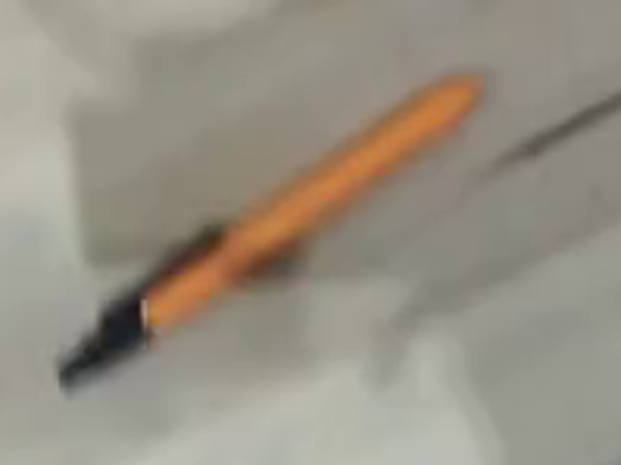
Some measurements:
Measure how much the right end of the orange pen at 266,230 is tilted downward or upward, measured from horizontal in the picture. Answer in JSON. {"direction": "up", "degrees": 34}
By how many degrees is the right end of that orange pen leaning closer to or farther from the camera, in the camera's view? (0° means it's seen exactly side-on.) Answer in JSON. {"direction": "closer", "degrees": 6}
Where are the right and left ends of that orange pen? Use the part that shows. 483,82 and 55,374
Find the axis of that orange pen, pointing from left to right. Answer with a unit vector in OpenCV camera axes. [0.83, -0.55, -0.07]
